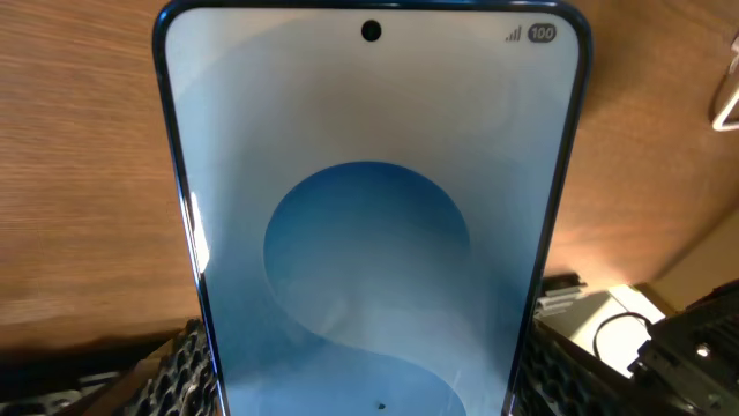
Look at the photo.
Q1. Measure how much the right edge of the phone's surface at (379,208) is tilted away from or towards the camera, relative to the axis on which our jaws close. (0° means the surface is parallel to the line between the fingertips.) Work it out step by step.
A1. Normal (right, down, forward): x=0.00, y=0.38, z=-0.93
Line between the fingertips: x=1.00, y=0.01, z=0.00
Result: Away by 1 deg.

